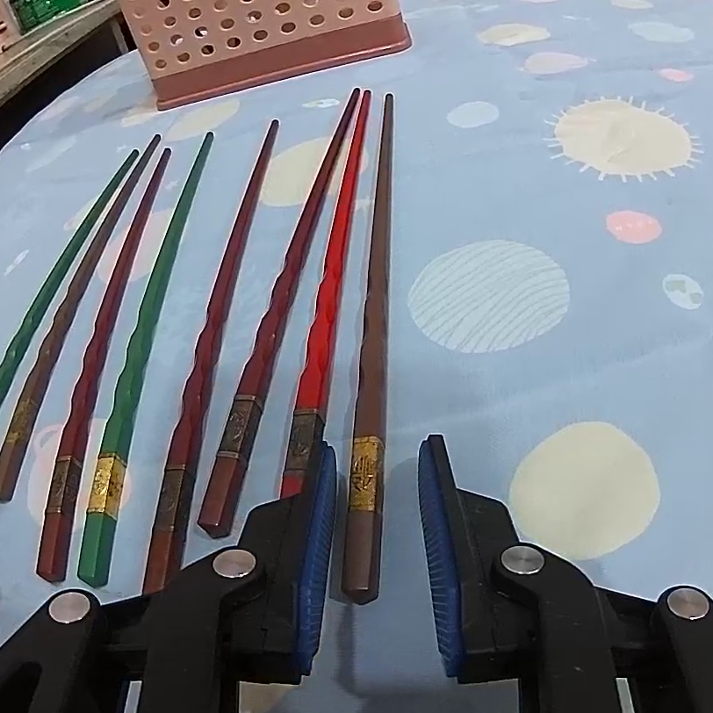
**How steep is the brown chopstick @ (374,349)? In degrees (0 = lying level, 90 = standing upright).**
0°

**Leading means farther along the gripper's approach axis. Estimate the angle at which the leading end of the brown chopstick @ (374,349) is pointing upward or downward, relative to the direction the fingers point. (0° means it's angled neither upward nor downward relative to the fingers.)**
up by 33°

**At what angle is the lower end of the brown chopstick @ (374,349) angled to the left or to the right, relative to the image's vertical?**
left by 3°

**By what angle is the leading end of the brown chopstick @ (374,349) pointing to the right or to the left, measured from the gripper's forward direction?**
right by 2°

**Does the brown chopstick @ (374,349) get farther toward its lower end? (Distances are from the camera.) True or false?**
false

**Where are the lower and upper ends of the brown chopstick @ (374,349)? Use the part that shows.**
(360,604) and (388,94)

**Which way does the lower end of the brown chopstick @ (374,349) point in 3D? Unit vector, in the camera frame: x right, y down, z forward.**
(-0.06, 0.78, -0.62)

